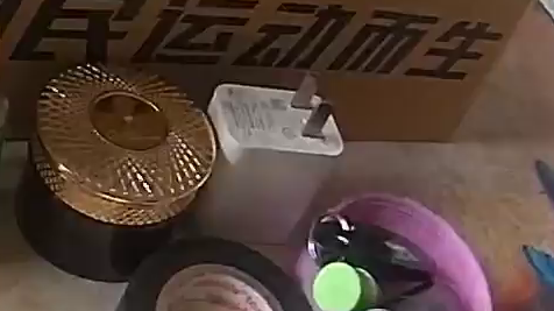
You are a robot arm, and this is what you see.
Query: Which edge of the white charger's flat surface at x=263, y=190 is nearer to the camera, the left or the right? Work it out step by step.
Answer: Normal (right, down, forward): x=0.27, y=0.73, z=-0.62
Result: Left
